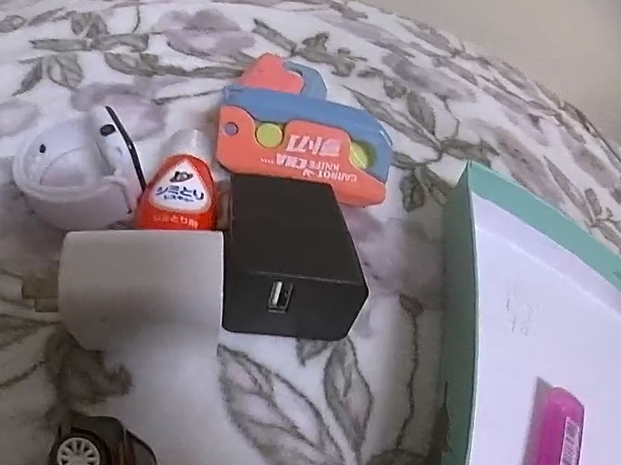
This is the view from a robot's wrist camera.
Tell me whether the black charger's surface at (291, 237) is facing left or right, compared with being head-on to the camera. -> right
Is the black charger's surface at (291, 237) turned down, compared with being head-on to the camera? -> no
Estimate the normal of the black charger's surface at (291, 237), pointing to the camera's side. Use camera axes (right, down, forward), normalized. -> (0.23, -0.73, -0.64)
